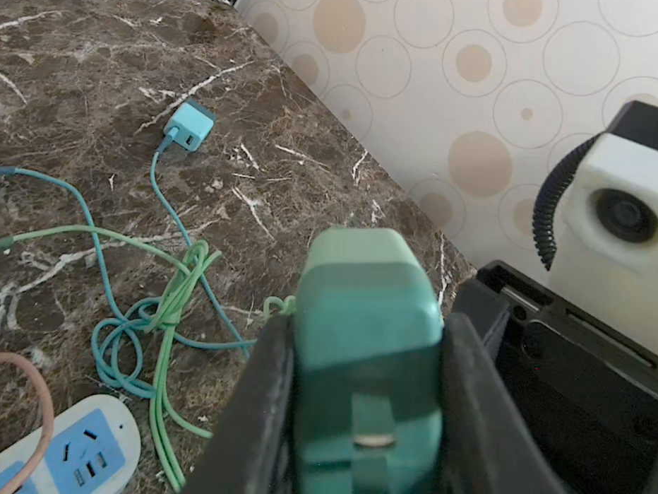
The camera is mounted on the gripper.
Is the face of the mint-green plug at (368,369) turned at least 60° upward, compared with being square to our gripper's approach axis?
no
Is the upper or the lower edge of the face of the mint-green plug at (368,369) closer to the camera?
the upper edge
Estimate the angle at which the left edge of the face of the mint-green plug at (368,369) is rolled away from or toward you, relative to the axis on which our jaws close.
1° toward me
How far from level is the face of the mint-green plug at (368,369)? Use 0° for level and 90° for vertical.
58°
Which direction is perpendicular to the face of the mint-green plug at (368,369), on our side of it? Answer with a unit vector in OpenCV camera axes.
(-0.03, 0.11, -0.99)
